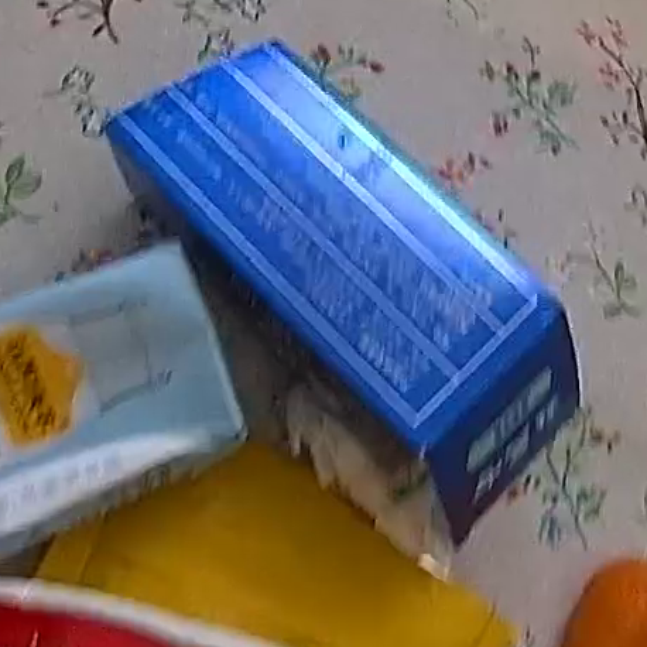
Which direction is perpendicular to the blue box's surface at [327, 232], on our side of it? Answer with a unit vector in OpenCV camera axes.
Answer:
(0.18, -0.35, -0.92)
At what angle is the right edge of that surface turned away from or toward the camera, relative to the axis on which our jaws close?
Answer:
Away by 10°
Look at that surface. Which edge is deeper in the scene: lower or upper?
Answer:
Upper
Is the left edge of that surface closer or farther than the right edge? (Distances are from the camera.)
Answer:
Closer
